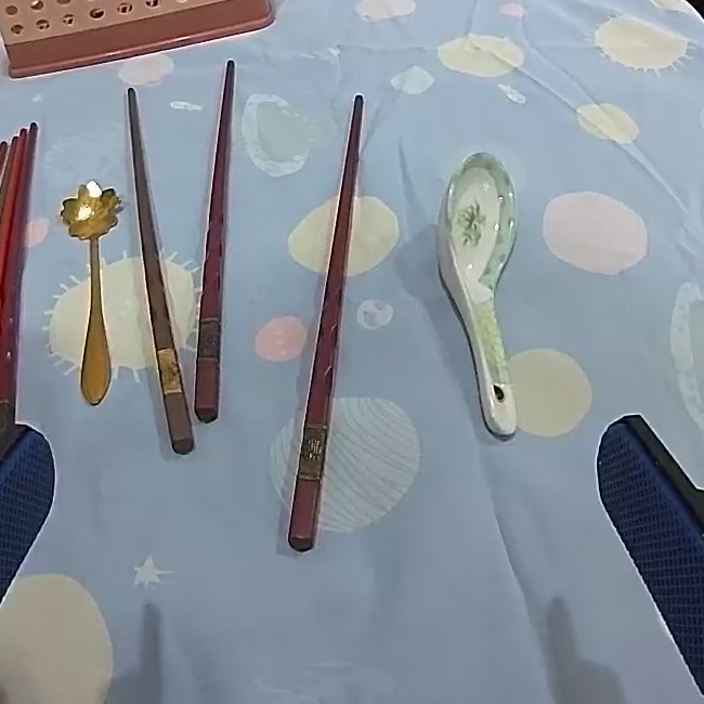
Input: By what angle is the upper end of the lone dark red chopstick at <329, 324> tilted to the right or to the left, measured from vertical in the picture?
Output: right by 8 degrees
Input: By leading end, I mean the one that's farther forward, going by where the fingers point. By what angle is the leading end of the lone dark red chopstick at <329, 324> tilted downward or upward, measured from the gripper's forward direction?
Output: up by 28 degrees
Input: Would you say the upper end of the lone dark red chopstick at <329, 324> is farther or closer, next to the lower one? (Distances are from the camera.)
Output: farther
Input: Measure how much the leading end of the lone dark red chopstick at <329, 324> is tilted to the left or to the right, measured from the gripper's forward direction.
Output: right by 7 degrees
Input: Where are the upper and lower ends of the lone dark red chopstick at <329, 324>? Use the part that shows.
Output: <359, 95> and <299, 552>
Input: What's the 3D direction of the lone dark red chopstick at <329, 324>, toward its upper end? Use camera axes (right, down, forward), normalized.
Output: x=0.08, y=-0.79, z=0.61
